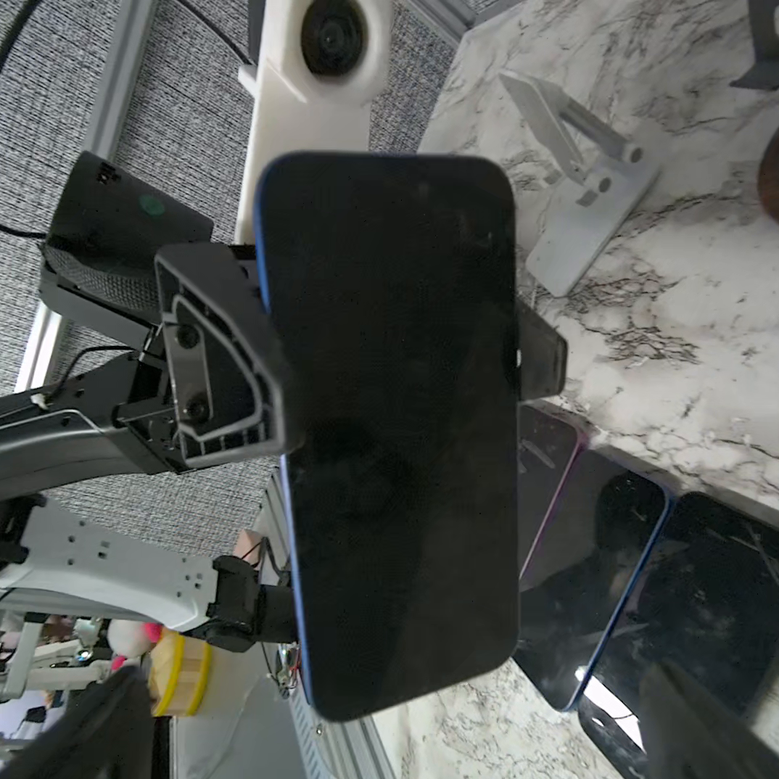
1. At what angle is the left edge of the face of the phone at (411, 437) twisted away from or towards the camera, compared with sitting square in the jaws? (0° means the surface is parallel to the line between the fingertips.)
towards the camera by 19 degrees
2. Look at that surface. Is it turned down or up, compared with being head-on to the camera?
down
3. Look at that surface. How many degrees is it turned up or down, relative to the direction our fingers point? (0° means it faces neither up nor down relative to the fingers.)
up by 17 degrees
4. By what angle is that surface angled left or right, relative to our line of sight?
right by 23 degrees
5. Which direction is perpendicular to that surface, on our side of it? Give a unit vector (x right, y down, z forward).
[0.34, 0.11, -0.93]
